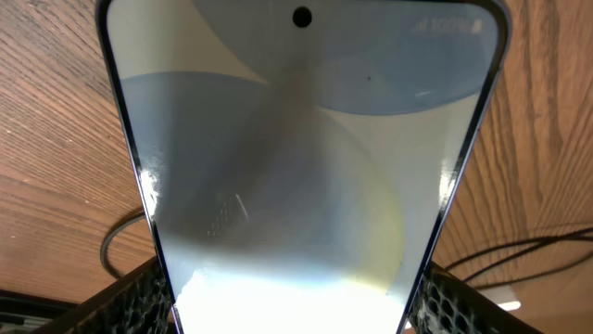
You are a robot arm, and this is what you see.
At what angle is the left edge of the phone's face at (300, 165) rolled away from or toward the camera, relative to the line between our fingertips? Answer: 0 deg
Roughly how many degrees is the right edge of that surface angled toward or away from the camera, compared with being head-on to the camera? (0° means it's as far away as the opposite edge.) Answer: 0 deg
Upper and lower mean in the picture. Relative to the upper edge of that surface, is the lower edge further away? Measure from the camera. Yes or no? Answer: Yes
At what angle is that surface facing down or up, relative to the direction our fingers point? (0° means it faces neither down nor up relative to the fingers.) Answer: 2 deg down
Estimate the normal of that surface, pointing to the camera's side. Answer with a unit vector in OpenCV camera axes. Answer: [-0.01, 0.46, -0.89]
